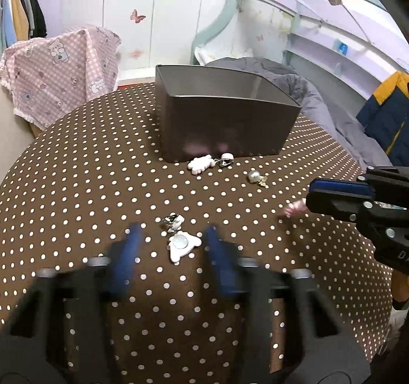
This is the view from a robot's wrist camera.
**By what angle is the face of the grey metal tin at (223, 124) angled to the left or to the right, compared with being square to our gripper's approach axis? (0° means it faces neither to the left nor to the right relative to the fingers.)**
Right by 14 deg

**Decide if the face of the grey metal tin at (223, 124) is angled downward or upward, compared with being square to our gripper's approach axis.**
Down

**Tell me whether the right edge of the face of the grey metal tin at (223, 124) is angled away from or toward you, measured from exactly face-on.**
Away

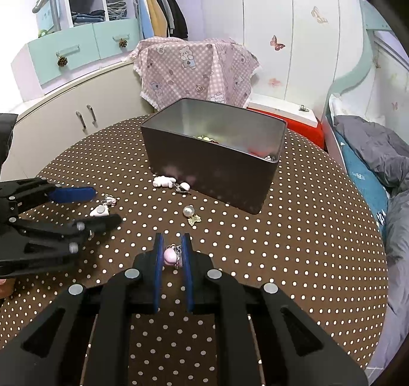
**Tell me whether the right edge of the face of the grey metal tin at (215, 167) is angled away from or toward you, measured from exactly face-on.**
Toward

